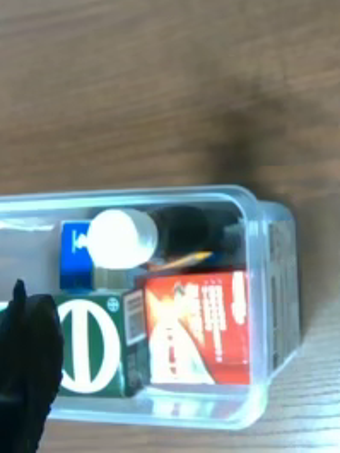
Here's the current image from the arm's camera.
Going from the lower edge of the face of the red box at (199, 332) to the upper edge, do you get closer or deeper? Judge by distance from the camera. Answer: Closer.
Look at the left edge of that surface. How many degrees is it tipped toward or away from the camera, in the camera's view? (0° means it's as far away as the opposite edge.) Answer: 29 deg away from the camera.
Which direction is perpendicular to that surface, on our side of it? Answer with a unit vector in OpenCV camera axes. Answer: (-0.52, 0.09, -0.85)
